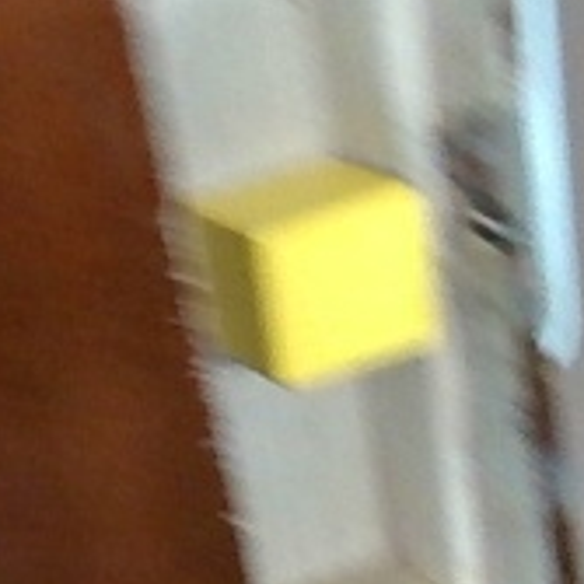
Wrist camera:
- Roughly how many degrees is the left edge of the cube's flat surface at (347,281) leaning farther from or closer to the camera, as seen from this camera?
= 36 deg closer.
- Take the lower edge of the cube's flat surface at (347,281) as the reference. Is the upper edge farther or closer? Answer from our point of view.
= Closer.
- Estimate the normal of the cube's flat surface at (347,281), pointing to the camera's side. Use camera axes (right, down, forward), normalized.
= [0.54, 0.24, -0.80]
